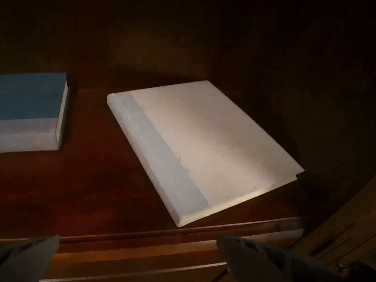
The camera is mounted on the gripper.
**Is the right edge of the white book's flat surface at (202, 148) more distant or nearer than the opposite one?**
more distant

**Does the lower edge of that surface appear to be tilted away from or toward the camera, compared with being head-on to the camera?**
toward

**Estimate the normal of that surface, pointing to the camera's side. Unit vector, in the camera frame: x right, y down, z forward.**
x=0.21, y=-0.74, z=-0.64

